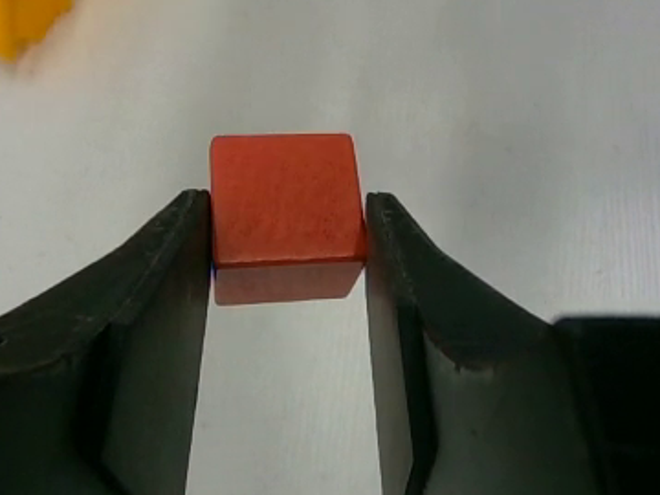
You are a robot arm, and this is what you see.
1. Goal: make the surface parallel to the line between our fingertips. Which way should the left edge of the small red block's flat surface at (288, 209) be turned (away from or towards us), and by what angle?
turn it 3 deg away from us
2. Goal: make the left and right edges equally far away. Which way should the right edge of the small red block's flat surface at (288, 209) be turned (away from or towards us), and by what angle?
turn it 2 deg towards us
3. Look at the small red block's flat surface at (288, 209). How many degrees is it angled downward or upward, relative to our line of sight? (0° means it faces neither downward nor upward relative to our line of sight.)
16 deg upward
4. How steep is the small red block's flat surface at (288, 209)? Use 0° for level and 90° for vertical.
15 deg
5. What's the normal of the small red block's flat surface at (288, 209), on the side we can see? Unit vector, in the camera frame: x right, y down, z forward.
[0.09, -0.22, -0.97]
